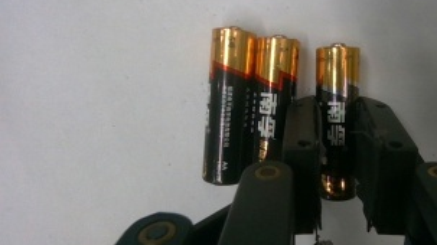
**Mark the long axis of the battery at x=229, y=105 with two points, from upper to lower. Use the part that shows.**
x=234, y=26 and x=223, y=184

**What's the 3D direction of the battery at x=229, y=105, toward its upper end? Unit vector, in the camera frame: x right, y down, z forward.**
[0.06, -0.99, -0.15]

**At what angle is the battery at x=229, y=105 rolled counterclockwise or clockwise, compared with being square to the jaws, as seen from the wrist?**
5° clockwise

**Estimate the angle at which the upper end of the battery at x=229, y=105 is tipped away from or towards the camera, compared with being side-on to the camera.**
6° towards

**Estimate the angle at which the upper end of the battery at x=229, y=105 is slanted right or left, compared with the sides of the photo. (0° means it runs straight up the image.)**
4° right

